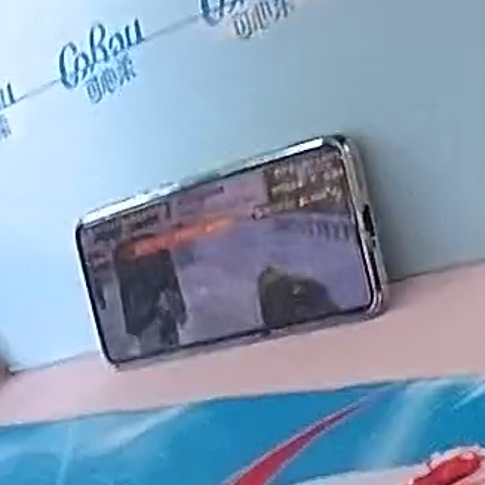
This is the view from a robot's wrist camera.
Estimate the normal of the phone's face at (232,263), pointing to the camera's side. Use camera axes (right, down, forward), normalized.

[-0.60, 0.13, -0.79]

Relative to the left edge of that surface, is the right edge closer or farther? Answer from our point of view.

closer

